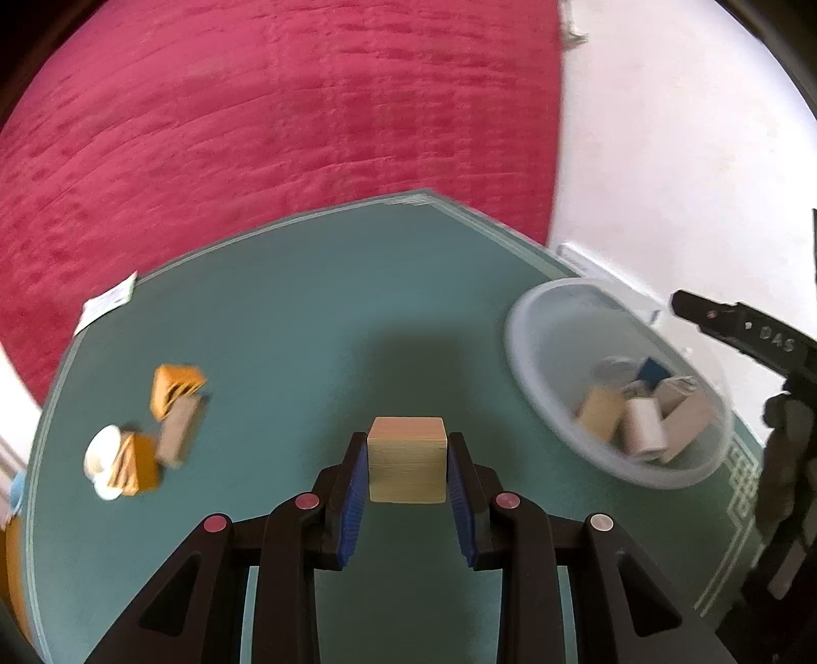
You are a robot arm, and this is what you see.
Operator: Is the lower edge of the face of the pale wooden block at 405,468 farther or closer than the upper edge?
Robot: Farther
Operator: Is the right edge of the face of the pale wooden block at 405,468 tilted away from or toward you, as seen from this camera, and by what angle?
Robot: Toward me by 2°
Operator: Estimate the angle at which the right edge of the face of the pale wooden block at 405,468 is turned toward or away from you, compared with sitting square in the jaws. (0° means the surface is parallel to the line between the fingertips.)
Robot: Toward me by 2°
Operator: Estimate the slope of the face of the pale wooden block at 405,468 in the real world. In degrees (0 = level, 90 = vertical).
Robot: 57°
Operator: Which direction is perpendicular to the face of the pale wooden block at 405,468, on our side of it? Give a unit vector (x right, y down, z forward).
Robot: (-0.02, 0.14, -0.99)
